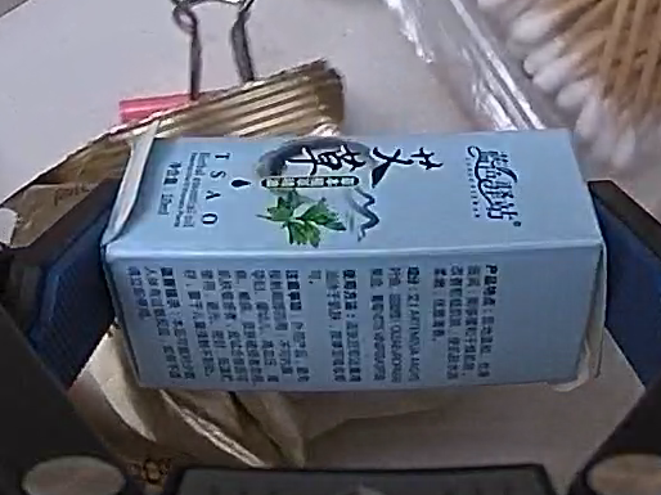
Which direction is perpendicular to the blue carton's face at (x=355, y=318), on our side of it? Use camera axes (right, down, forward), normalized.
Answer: (-0.03, 0.60, -0.80)
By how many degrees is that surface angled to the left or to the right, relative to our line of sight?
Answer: 1 degree left.
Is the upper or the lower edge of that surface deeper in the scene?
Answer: Lower.
